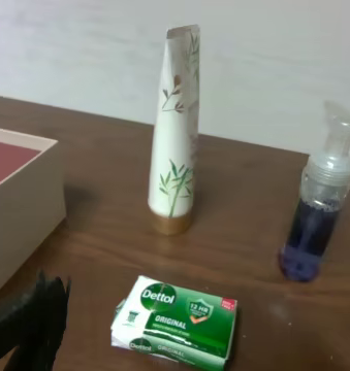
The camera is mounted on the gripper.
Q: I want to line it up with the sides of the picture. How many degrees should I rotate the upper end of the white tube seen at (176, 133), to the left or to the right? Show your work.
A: Ends: upper (185, 23); lower (168, 234)
Result: turn it 5 degrees left
